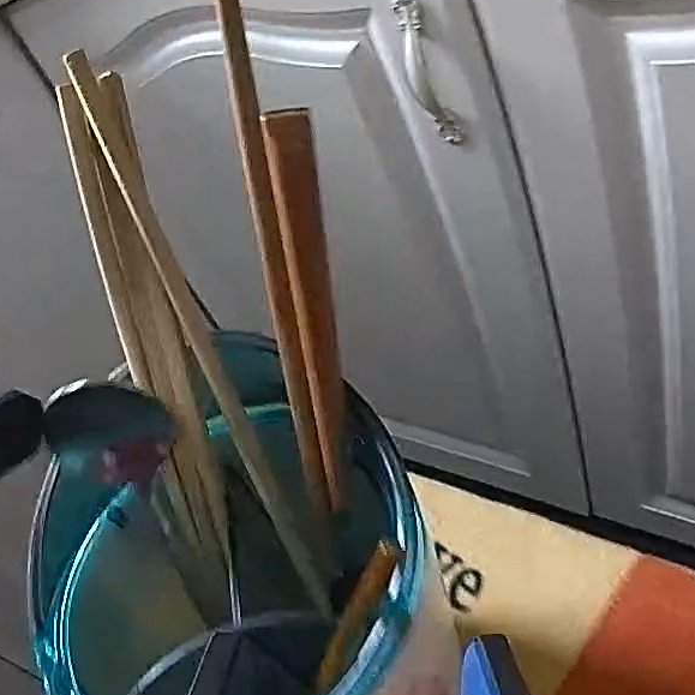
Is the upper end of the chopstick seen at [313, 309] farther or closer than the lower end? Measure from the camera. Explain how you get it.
Ends: upper [285, 110]; lower [342, 509]
Axis, lower to upper (right, down, forward): [-0.10, -0.86, -0.51]
Result: closer
